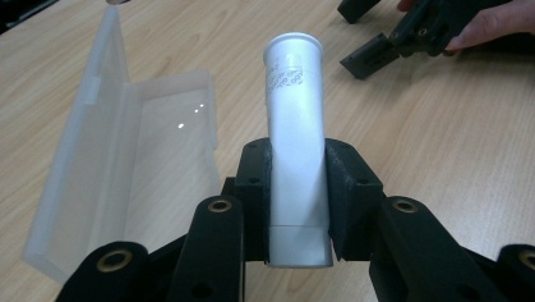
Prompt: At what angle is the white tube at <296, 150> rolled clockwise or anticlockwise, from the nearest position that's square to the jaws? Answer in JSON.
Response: {"direction": "anticlockwise", "degrees": 2}

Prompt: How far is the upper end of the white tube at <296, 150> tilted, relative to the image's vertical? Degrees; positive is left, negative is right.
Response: 3

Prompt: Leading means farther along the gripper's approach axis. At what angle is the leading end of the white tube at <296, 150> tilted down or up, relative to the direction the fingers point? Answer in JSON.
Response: {"direction": "up", "degrees": 53}

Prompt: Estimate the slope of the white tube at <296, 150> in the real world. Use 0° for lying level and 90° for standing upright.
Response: 14 degrees.

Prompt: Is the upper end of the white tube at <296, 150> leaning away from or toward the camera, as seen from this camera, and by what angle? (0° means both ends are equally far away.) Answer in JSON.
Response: {"direction": "away", "degrees": 23}

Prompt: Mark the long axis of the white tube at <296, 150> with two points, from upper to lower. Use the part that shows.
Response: <290, 32> and <303, 266>

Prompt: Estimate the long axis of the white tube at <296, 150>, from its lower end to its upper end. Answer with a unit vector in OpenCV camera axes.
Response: [-0.02, -0.94, 0.33]

